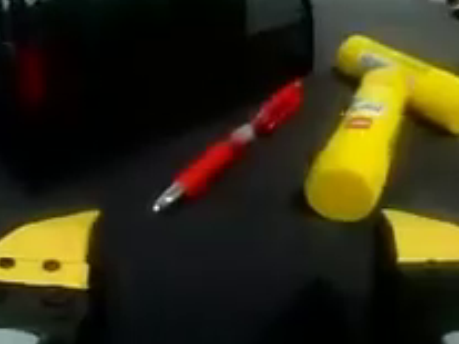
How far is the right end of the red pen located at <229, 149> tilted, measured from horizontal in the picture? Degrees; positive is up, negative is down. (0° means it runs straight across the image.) 39
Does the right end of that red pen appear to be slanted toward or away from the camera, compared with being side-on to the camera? Away.
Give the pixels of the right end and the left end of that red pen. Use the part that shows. <304, 86> and <153, 210>
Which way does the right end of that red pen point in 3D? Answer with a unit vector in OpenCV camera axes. [0.52, -0.47, 0.71]
